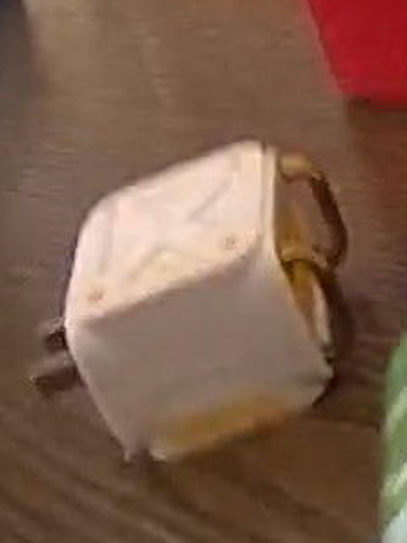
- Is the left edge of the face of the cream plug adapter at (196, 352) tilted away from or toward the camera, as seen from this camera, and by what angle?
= 5 degrees away from the camera
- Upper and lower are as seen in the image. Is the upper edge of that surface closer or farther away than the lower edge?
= closer
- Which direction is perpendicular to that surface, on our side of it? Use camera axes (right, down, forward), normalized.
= [-0.08, 0.52, -0.85]
